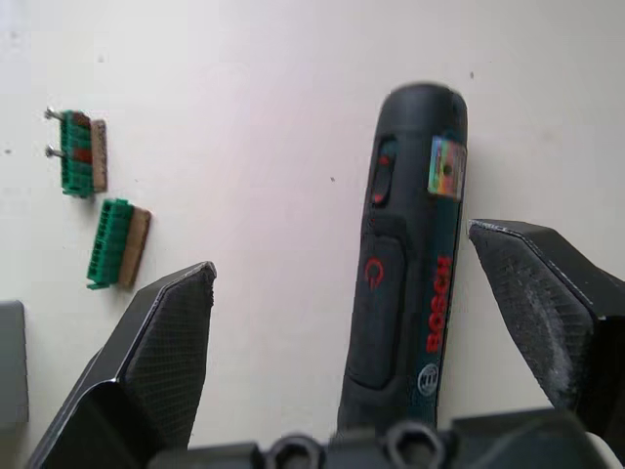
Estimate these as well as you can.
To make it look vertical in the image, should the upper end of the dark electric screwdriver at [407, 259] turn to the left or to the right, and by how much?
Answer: turn it 5 degrees left
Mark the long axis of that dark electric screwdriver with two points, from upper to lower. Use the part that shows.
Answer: [420, 84] and [391, 442]
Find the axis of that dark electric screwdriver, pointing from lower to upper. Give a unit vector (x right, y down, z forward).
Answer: x=0.09, y=-1.00, z=0.03
